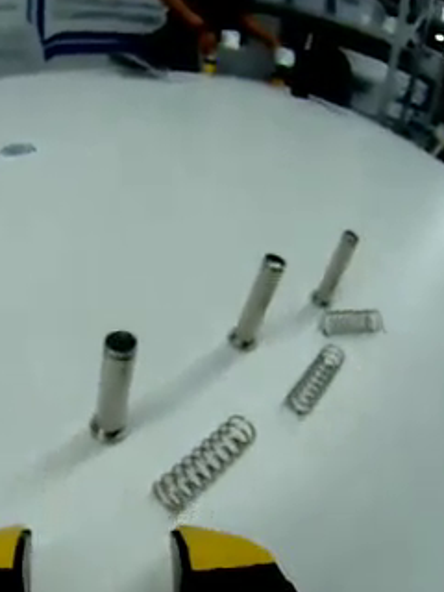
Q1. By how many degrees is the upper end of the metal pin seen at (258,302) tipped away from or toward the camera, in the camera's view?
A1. 36° toward the camera

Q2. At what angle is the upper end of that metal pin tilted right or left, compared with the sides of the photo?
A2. 23° right

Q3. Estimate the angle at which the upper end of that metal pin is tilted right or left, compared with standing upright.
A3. 0°

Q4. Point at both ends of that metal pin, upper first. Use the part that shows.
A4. (277,255) and (237,348)

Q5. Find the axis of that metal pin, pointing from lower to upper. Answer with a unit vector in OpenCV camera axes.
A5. (0.27, -0.76, -0.60)

